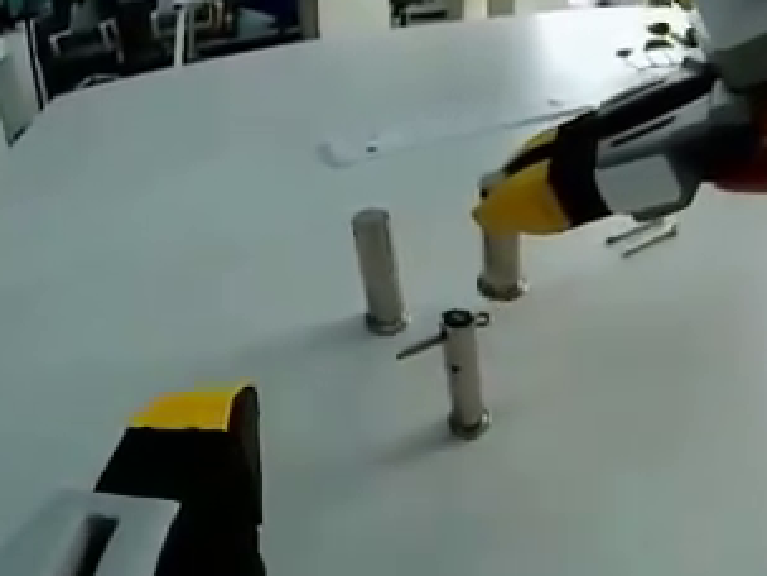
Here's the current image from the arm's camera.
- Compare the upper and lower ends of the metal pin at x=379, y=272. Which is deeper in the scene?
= Lower
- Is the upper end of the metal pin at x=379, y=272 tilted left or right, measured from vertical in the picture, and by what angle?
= 10° left
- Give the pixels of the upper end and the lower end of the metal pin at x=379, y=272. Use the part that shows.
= x=368, y=209 and x=391, y=334
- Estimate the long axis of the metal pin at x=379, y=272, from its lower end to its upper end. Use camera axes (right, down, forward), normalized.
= (-0.14, -0.80, -0.58)
